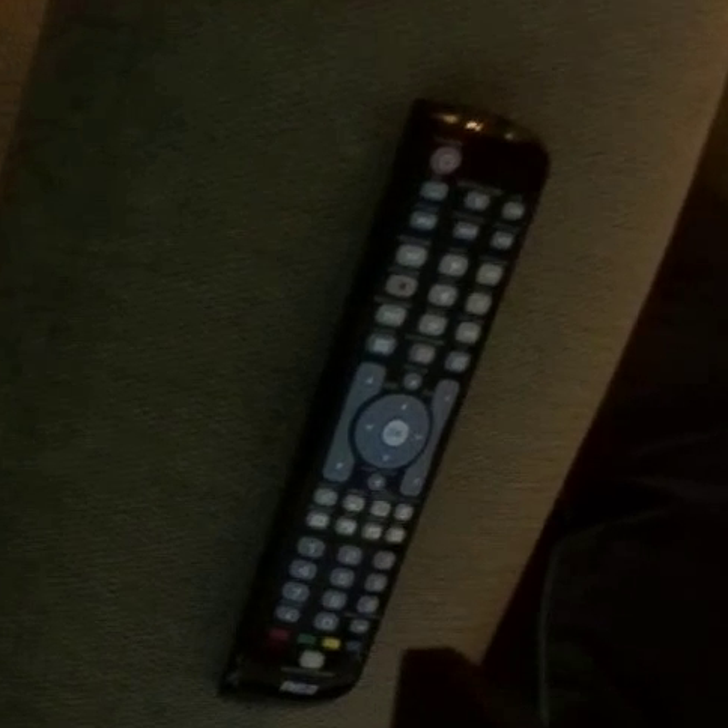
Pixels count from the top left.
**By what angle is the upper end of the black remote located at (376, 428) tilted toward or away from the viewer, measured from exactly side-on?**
Toward by 4°

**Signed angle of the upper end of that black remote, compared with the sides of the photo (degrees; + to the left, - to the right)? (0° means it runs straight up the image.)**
-19

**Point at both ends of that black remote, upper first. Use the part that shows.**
(484, 111) and (280, 710)

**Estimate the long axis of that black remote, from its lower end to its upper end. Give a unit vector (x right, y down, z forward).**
[0.27, -0.96, -0.01]

